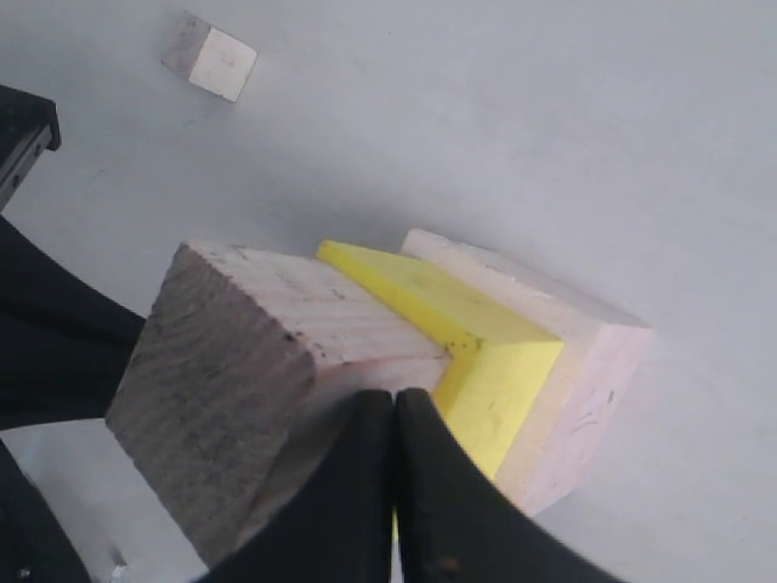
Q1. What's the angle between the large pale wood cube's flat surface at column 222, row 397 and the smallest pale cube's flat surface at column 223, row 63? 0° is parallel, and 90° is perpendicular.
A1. 88°.

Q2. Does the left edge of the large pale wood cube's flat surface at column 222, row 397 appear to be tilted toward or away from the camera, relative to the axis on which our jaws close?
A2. Away from the camera.

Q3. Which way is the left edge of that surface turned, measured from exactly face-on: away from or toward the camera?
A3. Away from the camera.

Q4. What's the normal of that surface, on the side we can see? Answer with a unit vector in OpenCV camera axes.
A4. (-0.55, -0.09, -0.83)

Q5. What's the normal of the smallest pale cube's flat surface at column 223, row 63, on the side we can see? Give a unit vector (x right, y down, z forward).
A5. (0.66, 0.53, -0.54)

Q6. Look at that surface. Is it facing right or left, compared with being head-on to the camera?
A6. Right.

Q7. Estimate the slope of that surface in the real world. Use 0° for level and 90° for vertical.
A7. 89°.

